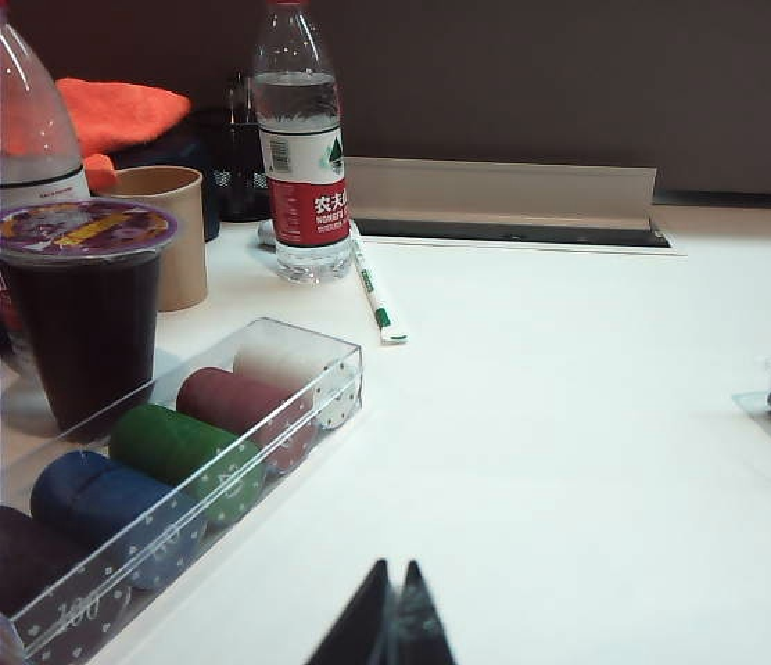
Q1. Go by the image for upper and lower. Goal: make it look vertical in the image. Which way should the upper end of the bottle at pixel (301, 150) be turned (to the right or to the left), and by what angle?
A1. turn it right by 6 degrees

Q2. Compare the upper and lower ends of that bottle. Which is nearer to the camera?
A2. upper

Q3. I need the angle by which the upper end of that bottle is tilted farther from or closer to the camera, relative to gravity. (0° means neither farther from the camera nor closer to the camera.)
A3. farther by 2 degrees

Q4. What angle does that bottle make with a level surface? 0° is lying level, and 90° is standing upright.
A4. 88 degrees

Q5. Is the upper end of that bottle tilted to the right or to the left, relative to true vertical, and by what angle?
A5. left by 1 degree

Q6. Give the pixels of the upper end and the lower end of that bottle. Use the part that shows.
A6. (285, 0) and (316, 282)

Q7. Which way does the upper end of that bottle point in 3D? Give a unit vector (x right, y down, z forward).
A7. (-0.05, -0.88, -0.46)

